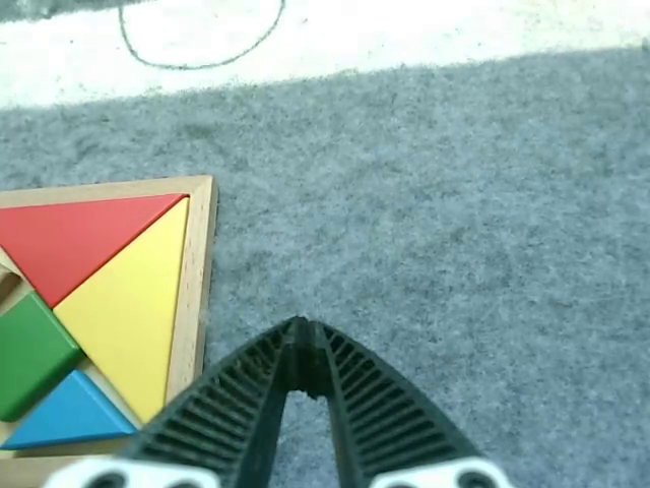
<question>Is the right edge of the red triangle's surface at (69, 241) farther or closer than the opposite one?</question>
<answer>closer</answer>
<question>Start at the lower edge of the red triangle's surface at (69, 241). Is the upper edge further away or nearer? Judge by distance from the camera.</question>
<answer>further away</answer>
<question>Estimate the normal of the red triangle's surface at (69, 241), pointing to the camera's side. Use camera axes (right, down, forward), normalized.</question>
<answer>[-0.12, -0.45, -0.88]</answer>
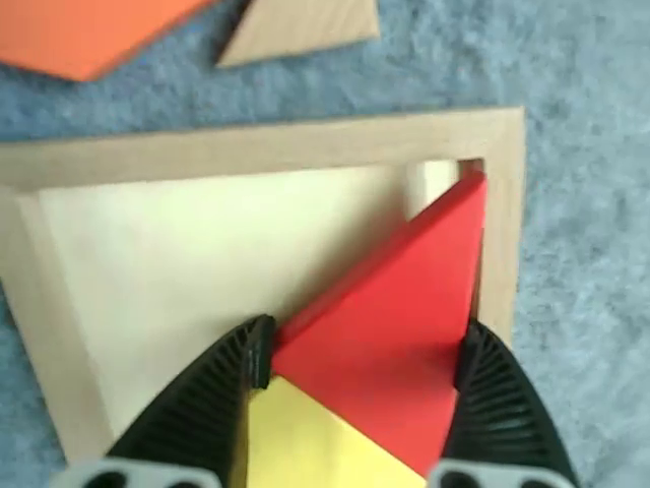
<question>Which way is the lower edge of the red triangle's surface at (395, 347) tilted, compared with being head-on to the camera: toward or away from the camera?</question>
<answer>away from the camera</answer>
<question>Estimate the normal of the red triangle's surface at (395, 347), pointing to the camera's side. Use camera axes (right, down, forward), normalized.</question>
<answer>[0.01, 0.41, -0.91]</answer>
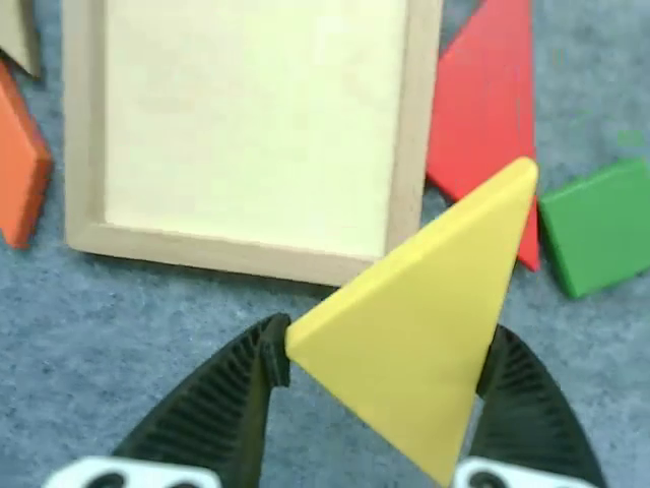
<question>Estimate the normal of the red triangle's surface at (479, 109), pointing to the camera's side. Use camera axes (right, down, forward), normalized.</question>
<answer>[-0.06, 0.09, -0.99]</answer>
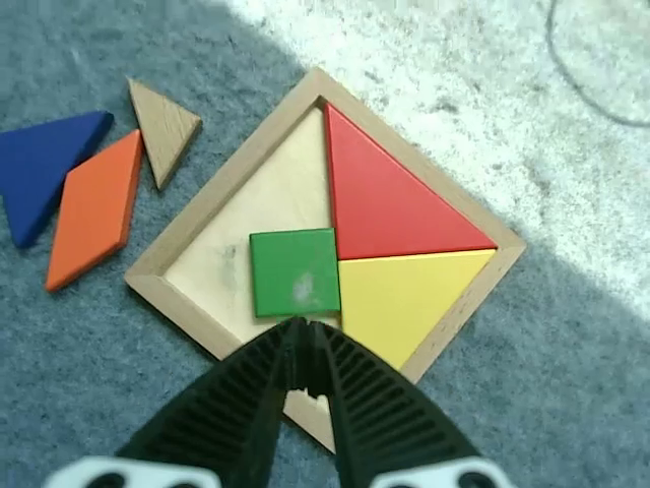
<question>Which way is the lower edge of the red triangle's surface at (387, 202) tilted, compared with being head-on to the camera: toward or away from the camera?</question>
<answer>toward the camera</answer>
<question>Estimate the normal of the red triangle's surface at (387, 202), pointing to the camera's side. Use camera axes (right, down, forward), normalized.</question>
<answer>[0.06, -0.09, -0.99]</answer>
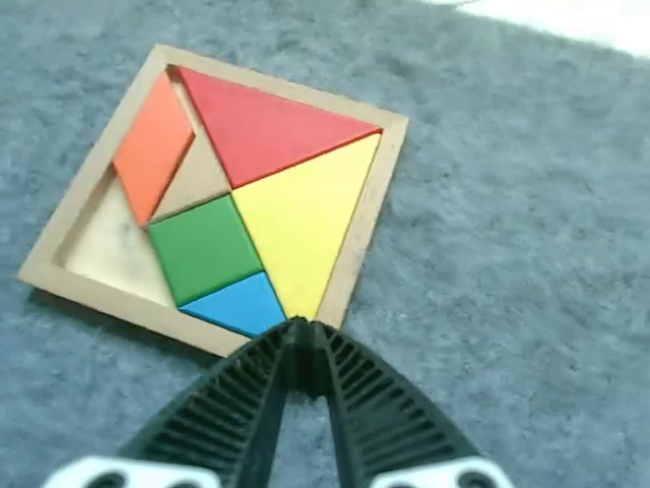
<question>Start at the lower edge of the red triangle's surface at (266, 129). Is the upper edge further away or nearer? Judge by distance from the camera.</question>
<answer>further away</answer>
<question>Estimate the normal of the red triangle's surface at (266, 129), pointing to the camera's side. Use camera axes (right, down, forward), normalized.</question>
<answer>[-0.01, -0.37, -0.93]</answer>
